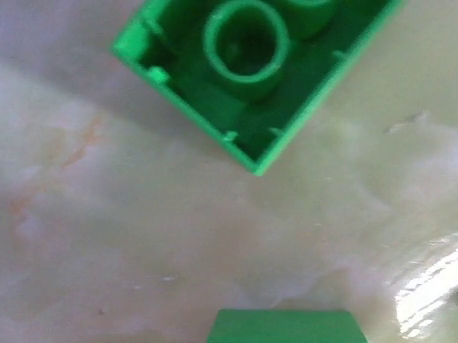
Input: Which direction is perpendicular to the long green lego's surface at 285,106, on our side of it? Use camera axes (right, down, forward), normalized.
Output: x=-0.14, y=0.00, z=-0.99
